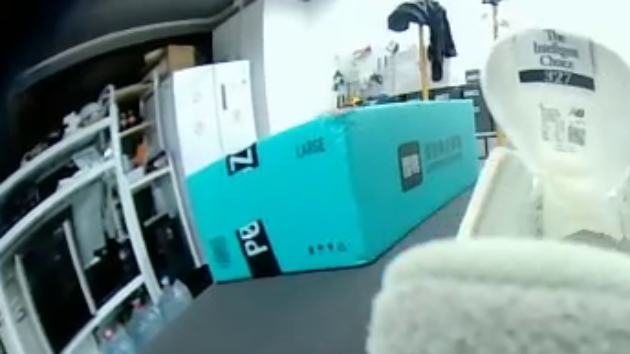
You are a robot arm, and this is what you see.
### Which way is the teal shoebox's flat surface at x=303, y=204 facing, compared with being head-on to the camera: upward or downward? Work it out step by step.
Normal (right, down, forward): (-0.59, 0.24, -0.77)
Result: downward

